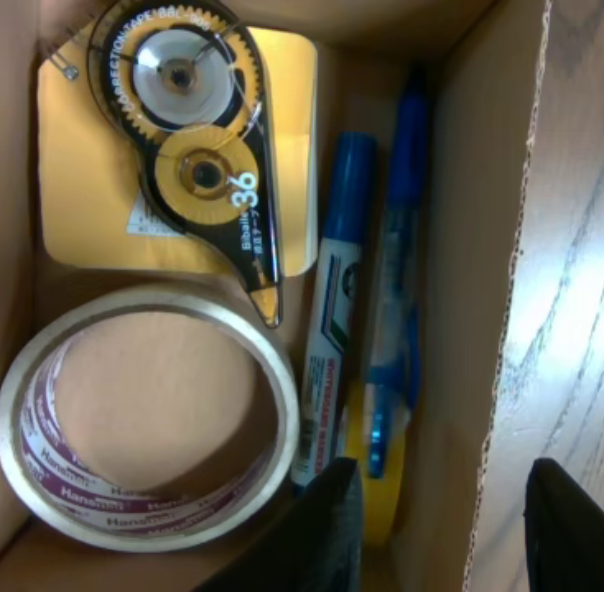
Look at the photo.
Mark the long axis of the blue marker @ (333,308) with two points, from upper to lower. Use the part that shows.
(358,133) and (308,488)
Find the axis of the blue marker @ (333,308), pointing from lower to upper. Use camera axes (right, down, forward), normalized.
(0.13, -0.99, -0.11)
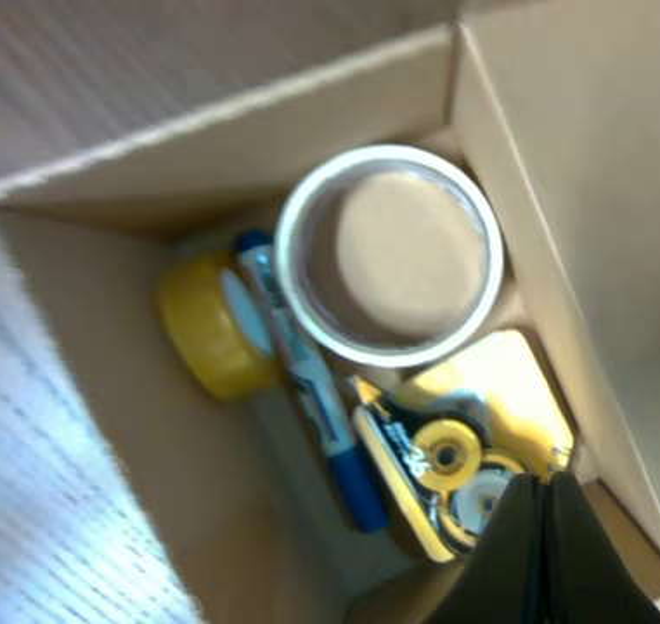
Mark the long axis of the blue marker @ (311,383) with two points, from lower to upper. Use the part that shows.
(379,530) and (242,233)
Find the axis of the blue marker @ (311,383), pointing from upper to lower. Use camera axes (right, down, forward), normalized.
(0.38, 0.92, 0.07)
